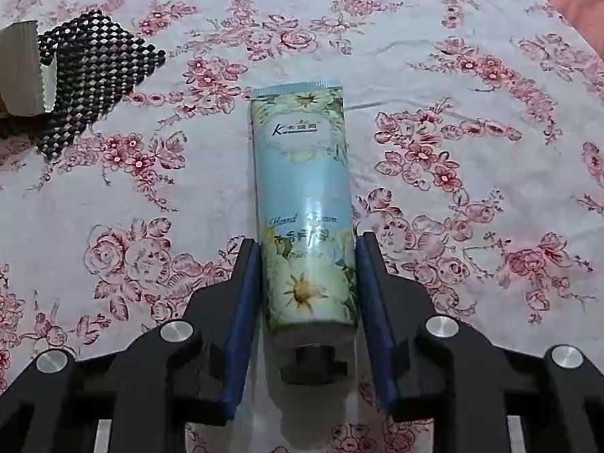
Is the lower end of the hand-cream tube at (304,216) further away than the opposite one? no
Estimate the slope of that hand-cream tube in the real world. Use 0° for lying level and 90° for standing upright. 3 degrees
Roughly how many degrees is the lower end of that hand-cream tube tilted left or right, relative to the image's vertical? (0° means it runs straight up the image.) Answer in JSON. {"direction": "right", "degrees": 5}
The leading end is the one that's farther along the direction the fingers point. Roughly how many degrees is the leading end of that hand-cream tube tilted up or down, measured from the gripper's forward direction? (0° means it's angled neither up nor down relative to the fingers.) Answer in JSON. {"direction": "up", "degrees": 39}
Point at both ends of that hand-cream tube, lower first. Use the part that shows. (316,348) and (293,83)
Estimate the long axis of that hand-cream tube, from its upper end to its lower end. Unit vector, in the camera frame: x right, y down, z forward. x=0.07, y=0.90, z=-0.43
